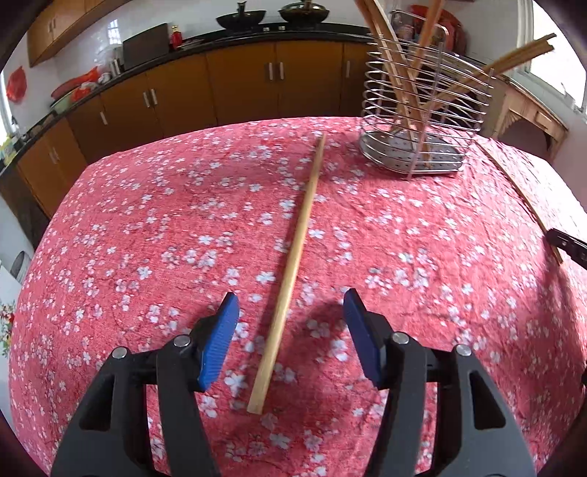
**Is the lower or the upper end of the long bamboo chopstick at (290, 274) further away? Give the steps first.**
Ends: upper (324, 132); lower (254, 413)
Axis, lower to upper (right, down, forward): (0.21, -0.77, 0.60)
Result: upper

